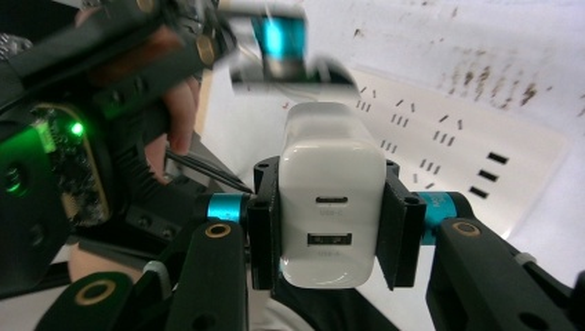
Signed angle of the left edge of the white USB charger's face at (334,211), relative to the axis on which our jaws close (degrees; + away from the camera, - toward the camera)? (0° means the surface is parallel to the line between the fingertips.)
1
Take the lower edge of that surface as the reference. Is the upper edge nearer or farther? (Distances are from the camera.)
Nearer.
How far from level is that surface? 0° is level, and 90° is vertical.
49 degrees.
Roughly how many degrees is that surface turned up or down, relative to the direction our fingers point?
1 degree down.
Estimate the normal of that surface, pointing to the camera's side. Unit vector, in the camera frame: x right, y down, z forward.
(-0.02, 0.32, -0.95)
